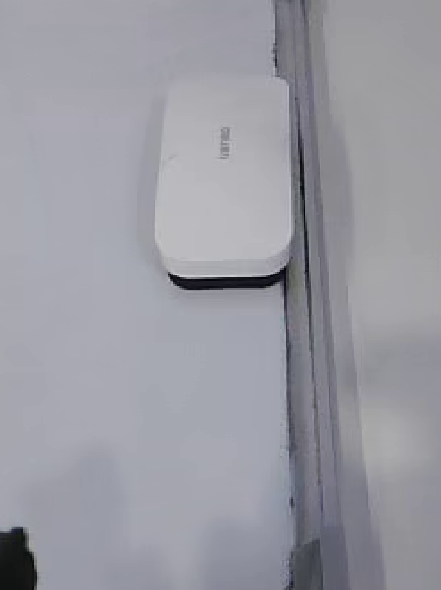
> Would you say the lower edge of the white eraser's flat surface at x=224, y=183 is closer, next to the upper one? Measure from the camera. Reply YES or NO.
YES
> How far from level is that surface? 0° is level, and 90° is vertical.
4 deg
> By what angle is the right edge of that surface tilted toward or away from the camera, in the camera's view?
Toward by 6 deg
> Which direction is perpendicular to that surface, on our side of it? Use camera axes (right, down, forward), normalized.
[-0.08, -0.63, -0.78]
